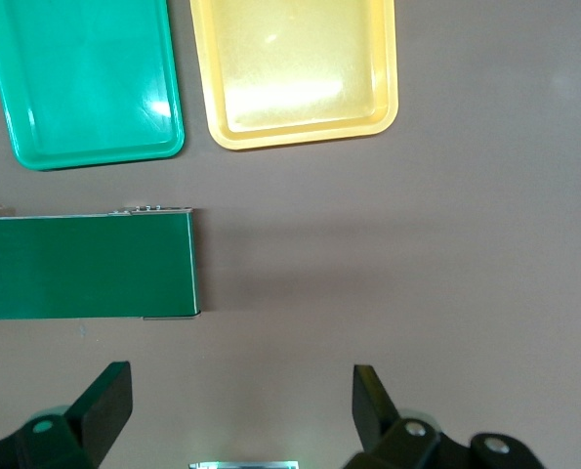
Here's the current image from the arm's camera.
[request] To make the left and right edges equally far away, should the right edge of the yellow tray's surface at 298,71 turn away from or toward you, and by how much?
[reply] turn it 3 deg toward me
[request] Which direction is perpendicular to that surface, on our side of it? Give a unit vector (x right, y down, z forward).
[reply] (0.03, 0.22, -0.97)
